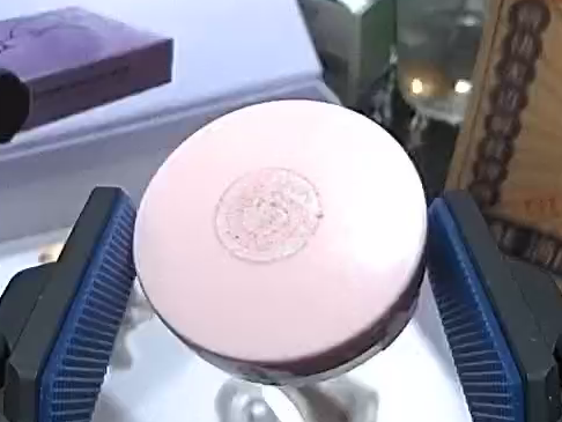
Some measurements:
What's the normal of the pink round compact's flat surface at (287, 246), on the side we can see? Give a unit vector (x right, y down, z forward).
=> [-0.17, -0.46, -0.87]
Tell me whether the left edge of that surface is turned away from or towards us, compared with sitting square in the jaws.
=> Away.
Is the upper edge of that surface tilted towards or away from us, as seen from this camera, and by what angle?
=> Away by 25°.
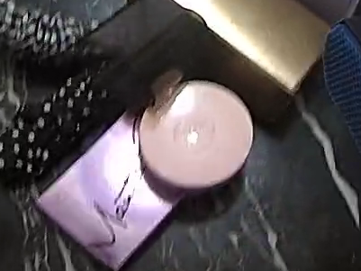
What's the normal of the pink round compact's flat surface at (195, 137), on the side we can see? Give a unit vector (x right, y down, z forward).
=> [0.02, -0.32, -0.95]
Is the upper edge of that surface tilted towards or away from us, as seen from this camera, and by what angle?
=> Away by 18°.
